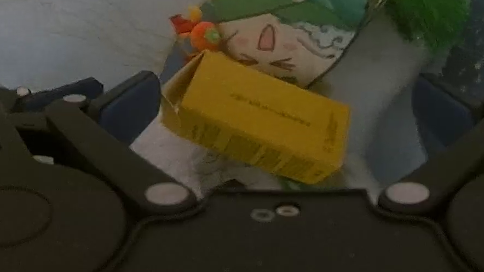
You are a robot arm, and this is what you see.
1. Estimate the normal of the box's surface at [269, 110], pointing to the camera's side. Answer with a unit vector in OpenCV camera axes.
(0.21, -0.30, -0.93)
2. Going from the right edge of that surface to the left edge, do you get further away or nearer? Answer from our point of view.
Nearer
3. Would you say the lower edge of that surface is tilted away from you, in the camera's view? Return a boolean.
False
